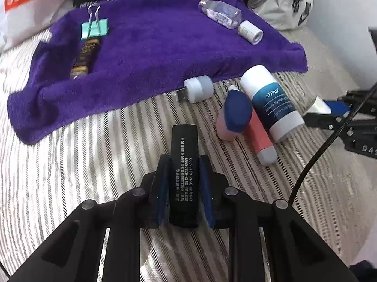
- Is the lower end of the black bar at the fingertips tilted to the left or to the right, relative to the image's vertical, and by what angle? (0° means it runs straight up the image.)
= 3° to the left
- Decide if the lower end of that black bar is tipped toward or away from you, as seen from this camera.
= Toward me
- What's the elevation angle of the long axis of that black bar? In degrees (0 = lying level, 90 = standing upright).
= 1°
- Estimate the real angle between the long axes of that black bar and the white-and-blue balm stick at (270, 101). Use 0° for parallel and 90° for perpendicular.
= 20°
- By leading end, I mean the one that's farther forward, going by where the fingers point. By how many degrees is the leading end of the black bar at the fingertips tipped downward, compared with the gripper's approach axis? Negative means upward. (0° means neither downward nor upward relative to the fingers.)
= -41
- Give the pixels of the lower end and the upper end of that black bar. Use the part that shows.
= (181, 228) and (186, 124)
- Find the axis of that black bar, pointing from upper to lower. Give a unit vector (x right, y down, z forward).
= x=-0.03, y=0.90, z=-0.43
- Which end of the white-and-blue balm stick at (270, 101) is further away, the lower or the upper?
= The upper end
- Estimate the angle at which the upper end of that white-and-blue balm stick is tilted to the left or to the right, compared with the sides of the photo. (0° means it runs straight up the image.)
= 32° to the left
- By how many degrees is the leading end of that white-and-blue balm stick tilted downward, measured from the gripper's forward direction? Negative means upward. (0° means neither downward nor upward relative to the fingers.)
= -44
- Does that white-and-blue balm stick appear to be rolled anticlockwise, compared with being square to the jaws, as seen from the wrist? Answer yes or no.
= Yes
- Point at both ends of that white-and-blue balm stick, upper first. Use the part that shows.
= (248, 69) and (290, 136)
